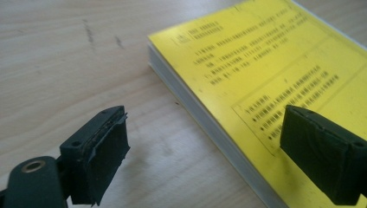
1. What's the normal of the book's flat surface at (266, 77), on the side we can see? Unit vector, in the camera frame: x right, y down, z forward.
x=0.14, y=-0.43, z=-0.89
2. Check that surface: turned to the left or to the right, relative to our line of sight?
Right
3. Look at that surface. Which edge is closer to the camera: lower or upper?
Lower
